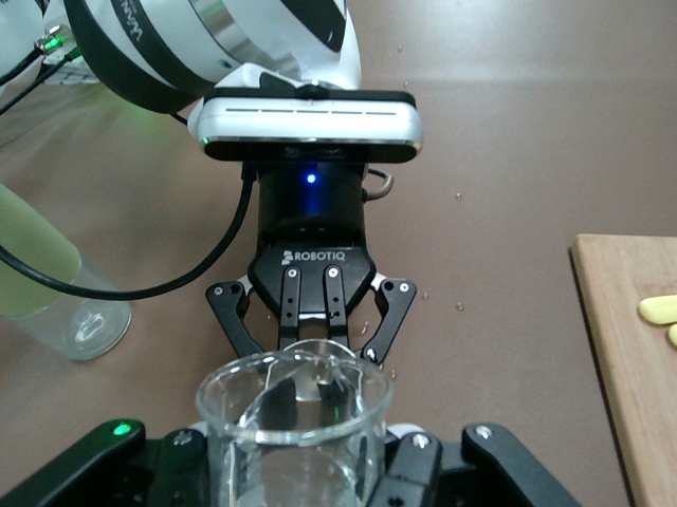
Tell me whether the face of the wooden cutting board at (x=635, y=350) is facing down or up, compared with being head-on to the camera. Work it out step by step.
Normal (right, down, forward): x=-0.13, y=-0.60, z=-0.79
Result: up
